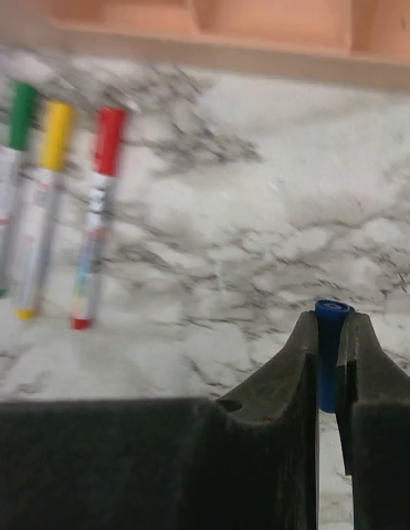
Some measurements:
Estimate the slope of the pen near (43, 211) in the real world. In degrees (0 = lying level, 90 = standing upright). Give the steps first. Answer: Ends: upper (61, 102); lower (25, 319)
Axis, lower to upper (right, down, forward): (0.20, -0.96, -0.19)
Up: (-0.47, 0.05, -0.88)
Result: 1°
